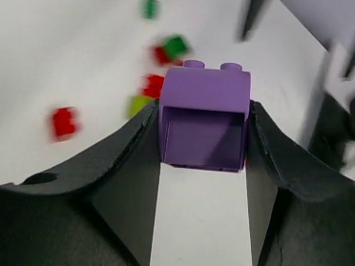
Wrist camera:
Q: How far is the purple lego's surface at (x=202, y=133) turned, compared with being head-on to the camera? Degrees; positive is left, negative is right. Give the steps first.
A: Normal (right, down, forward): (-0.18, 0.06, -0.98)
Result: 7
